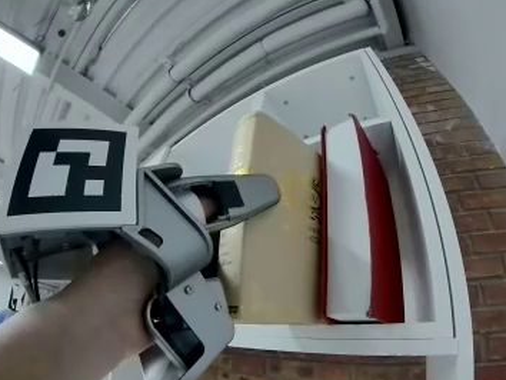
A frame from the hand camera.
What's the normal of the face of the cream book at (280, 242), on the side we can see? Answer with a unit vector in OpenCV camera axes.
[0.60, -0.43, -0.67]
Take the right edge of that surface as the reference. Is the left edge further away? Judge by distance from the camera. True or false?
false
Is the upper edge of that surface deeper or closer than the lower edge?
deeper
